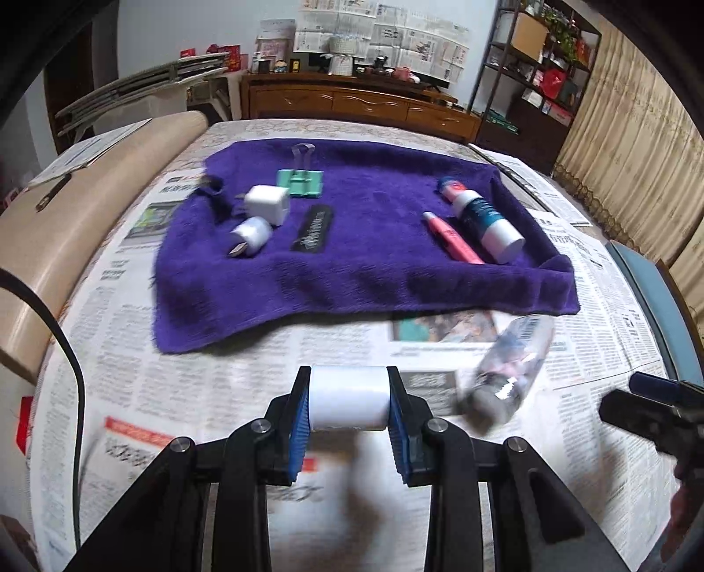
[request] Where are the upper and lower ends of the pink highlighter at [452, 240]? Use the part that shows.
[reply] [424, 212] and [479, 268]
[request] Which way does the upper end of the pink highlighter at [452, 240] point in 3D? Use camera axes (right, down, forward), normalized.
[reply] [-0.46, -0.71, 0.53]
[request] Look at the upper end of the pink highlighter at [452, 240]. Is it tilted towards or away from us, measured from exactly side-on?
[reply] Away from us
